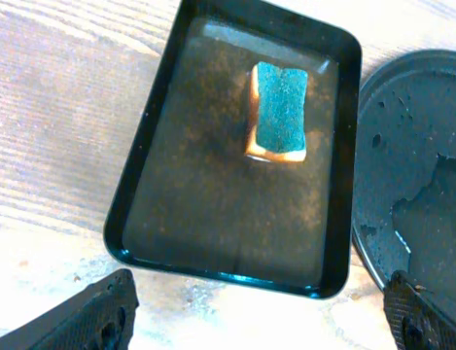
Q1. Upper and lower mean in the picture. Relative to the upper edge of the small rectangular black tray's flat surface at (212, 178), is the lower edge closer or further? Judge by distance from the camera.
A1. closer

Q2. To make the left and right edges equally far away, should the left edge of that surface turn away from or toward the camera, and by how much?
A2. turn it 7° away from the camera

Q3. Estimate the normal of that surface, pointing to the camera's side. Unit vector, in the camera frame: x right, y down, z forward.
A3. [0.16, -0.30, -0.94]

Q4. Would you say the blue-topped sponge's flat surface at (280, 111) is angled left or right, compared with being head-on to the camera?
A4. right

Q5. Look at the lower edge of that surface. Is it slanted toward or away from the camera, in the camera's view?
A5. toward

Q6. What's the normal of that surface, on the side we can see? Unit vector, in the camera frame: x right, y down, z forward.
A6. [0.13, -0.27, -0.95]

